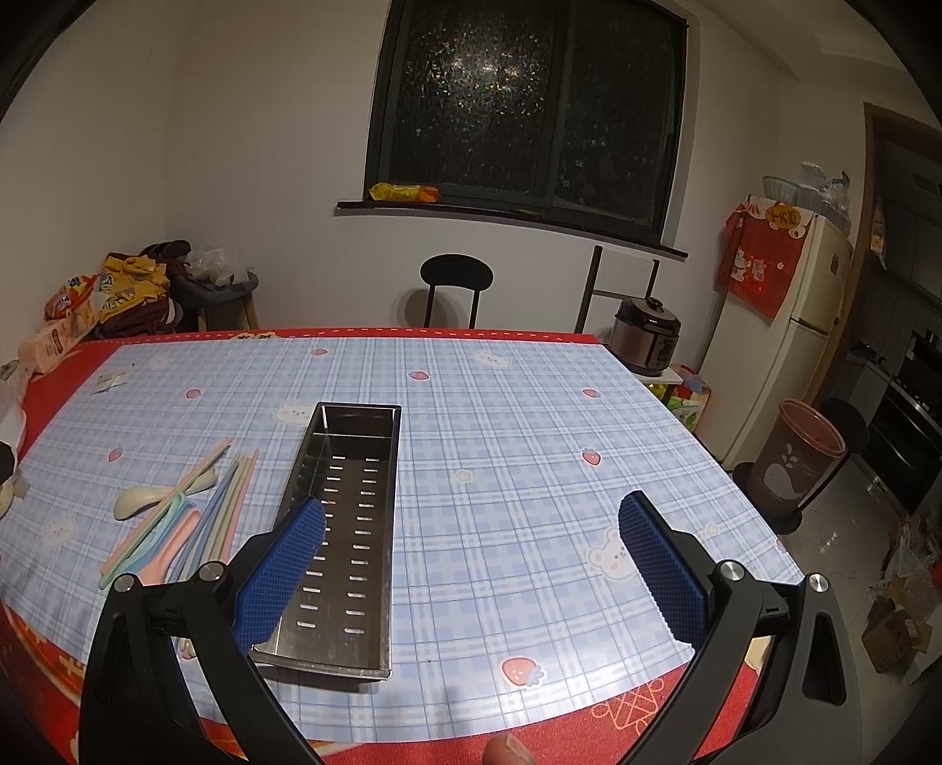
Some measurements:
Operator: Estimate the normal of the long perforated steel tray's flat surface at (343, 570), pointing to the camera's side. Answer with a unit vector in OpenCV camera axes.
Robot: [0.12, -0.85, -0.51]
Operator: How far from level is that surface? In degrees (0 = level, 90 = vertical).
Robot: 0°
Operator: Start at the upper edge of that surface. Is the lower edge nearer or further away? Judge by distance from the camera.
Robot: Nearer
